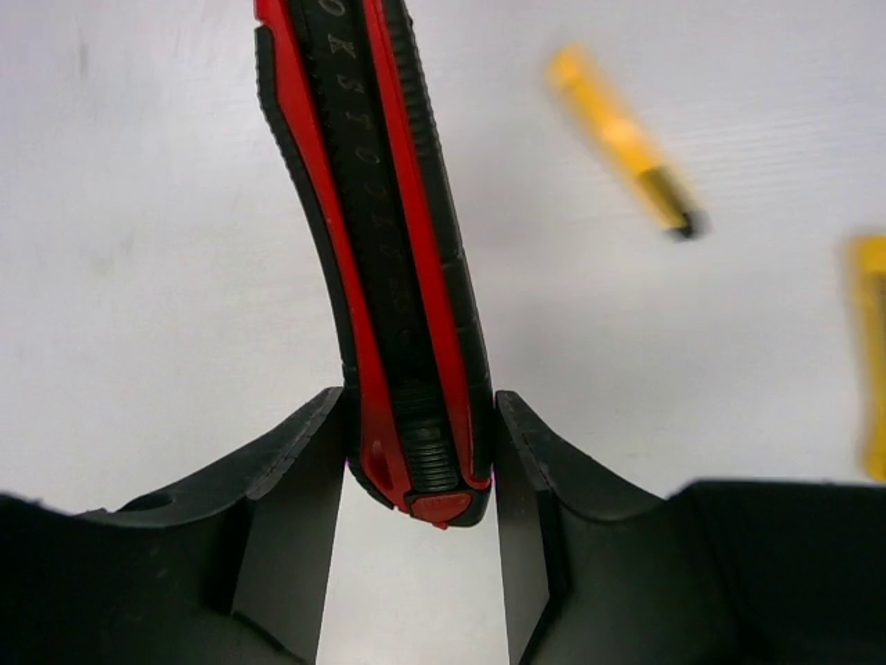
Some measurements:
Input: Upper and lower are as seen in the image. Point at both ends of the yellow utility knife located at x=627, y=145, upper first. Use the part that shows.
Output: x=558, y=52 and x=693, y=236
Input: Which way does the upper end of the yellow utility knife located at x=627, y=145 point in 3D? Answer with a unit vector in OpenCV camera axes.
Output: (-0.65, -0.73, -0.20)
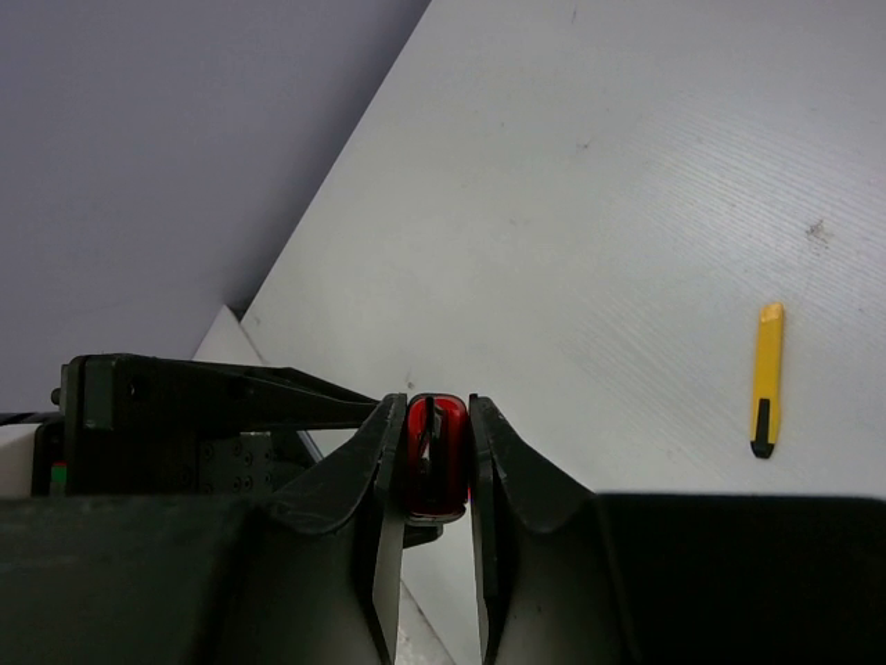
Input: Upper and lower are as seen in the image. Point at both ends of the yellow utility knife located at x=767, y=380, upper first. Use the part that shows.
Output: x=772, y=302 and x=762, y=458
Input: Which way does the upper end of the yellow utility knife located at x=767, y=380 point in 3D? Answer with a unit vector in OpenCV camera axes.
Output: (0.11, -0.99, 0.07)
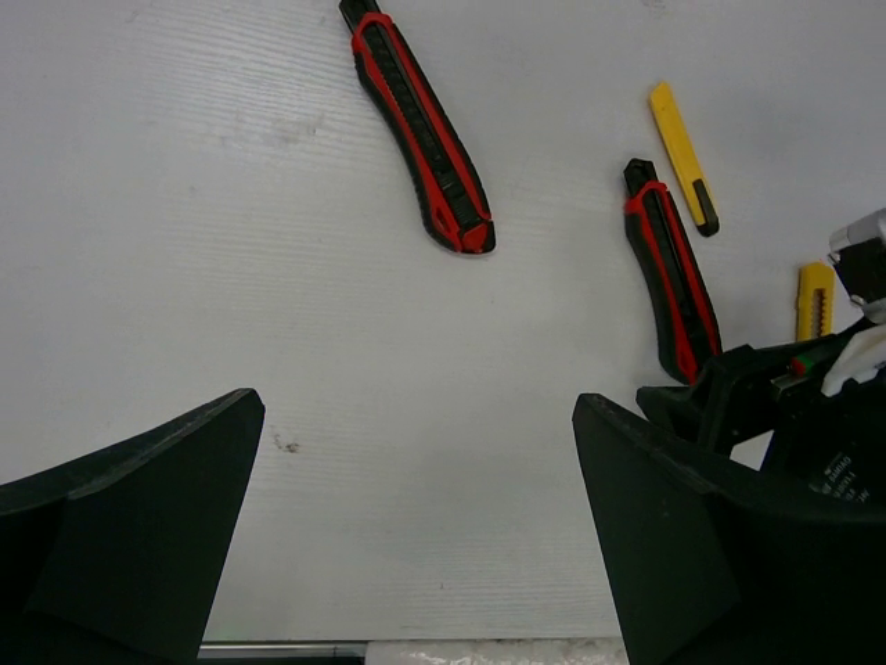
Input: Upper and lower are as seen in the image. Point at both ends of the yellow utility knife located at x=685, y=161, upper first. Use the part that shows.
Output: x=656, y=85 and x=712, y=235
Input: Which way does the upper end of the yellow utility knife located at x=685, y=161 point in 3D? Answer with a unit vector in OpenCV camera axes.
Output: (-0.45, -0.86, -0.23)
